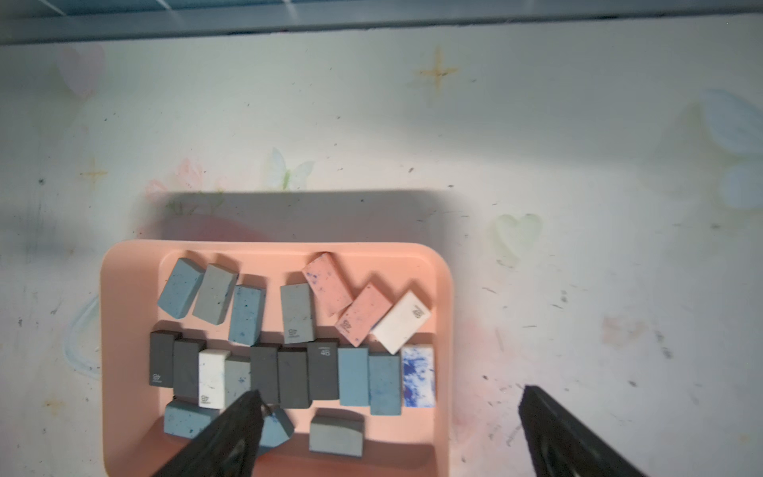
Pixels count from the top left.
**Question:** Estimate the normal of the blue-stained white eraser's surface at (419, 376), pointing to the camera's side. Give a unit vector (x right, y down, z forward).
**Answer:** (-0.12, 0.00, -0.99)

